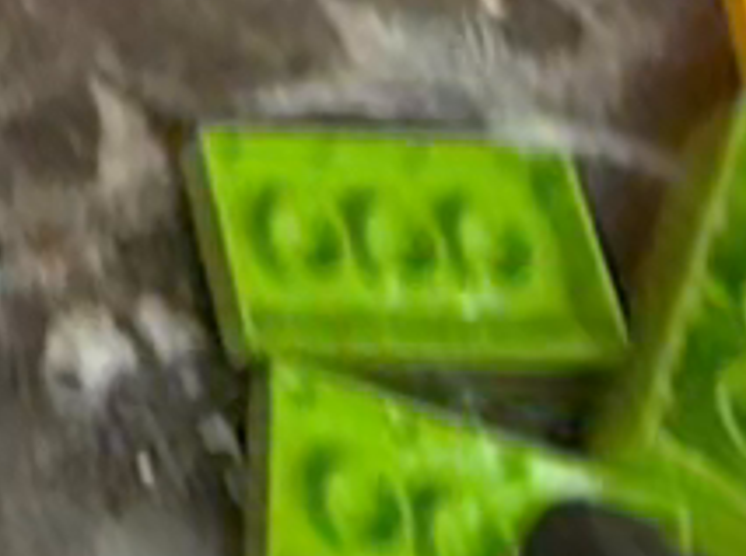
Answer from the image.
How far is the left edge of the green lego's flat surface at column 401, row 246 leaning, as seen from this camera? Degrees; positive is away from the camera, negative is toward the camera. -29
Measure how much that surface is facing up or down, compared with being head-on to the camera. up by 21°
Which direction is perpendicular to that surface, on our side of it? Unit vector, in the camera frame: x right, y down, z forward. (0.45, -0.31, -0.84)
